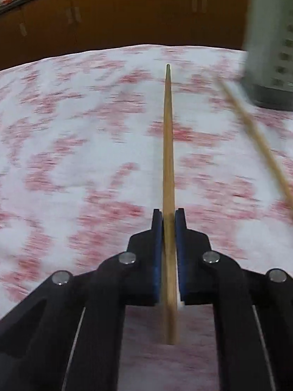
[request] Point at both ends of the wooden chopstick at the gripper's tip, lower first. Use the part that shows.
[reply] 170,344 and 167,64
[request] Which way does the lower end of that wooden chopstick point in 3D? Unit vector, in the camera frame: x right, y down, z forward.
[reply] (-0.05, 0.86, -0.51)
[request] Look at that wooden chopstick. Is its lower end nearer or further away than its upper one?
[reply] Nearer
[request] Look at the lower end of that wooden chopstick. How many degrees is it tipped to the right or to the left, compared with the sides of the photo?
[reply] 1° right
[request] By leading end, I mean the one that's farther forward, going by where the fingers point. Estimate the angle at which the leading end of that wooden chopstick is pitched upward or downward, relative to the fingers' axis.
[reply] 35° up
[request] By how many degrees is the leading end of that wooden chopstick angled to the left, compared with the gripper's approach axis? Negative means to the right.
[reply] 0
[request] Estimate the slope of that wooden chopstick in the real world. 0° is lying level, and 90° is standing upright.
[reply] 1°
